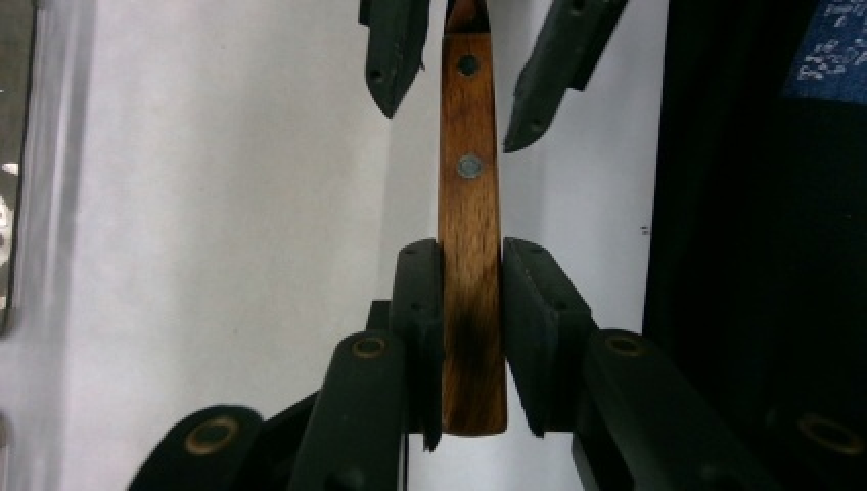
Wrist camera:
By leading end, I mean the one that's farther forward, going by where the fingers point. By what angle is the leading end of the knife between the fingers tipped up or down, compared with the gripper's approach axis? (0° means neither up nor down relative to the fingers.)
up by 60 degrees
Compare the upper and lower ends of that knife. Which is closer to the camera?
the lower end
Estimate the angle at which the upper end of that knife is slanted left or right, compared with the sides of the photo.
left by 1 degree
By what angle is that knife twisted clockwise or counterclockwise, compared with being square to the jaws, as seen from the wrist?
counterclockwise by 1 degree
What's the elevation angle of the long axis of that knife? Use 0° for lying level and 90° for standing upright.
9 degrees
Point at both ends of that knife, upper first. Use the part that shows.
x=463, y=0 and x=475, y=435
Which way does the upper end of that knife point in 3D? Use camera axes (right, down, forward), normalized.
x=-0.01, y=-0.98, z=0.20
